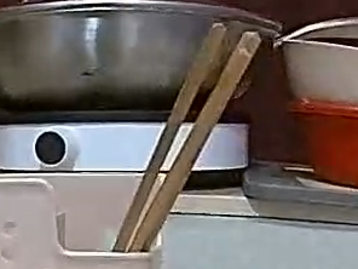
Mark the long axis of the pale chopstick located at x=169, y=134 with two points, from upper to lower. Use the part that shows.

x=222, y=22 and x=117, y=247

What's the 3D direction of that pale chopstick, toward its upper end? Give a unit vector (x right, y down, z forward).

x=0.37, y=-0.78, z=-0.51

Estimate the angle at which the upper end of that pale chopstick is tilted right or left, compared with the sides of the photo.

Right by 25°.

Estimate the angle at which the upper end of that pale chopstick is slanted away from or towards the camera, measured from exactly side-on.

Towards by 32°.

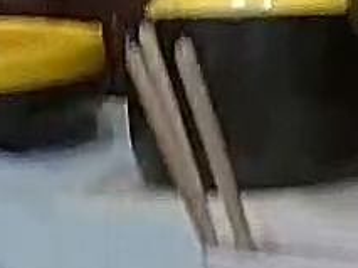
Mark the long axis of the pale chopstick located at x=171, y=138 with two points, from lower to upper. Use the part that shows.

x=211, y=248 and x=132, y=27

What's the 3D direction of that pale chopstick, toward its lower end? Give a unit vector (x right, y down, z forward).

x=0.34, y=0.94, z=0.06

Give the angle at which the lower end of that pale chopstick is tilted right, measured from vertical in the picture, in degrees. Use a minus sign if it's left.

20

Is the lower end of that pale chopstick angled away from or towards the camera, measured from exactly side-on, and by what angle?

Away by 4°.

